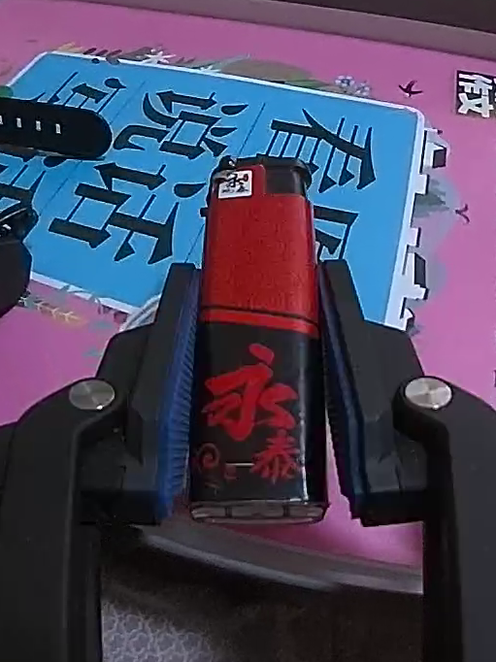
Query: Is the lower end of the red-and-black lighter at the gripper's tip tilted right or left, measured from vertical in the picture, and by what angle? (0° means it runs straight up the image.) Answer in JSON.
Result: {"direction": "none", "degrees": 0}
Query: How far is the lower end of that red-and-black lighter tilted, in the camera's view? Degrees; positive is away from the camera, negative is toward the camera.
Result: -29
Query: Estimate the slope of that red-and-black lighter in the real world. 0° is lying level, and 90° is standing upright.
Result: 4°
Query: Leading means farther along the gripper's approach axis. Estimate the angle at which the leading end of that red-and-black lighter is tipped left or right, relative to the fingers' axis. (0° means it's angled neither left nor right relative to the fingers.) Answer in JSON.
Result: {"direction": "none", "degrees": 0}
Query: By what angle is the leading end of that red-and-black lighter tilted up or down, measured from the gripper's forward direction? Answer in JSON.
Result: {"direction": "up", "degrees": 29}
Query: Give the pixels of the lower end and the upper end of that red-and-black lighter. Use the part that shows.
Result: 257,522 and 260,155
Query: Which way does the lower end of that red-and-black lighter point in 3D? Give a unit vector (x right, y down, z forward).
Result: (-0.02, 0.89, -0.45)
